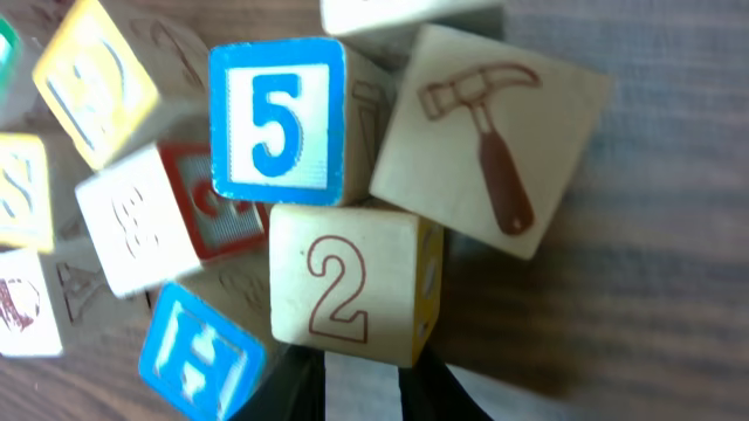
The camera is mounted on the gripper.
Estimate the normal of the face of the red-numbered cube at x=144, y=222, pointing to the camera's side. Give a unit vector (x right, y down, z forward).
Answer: x=-0.31, y=0.11, z=-0.94
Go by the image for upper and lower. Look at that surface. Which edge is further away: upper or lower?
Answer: lower
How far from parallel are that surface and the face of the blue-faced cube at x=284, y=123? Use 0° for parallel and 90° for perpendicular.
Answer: 1 degree
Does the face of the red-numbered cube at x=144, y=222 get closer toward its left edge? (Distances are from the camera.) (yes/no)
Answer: no
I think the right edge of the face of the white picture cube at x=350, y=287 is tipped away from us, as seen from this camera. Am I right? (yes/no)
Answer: no
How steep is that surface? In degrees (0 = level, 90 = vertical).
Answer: 4 degrees
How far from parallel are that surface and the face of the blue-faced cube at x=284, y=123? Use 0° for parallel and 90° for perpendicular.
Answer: 3 degrees
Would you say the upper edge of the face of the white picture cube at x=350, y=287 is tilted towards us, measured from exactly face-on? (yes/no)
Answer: yes
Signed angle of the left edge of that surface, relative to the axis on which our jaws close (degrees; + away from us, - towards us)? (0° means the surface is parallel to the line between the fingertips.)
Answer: 15
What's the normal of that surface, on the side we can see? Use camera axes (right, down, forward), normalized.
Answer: x=-0.26, y=0.13, z=-0.96
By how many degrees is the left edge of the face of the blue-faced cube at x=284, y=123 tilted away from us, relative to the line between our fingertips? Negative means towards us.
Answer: 18
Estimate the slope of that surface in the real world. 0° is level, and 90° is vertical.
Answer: 1 degree
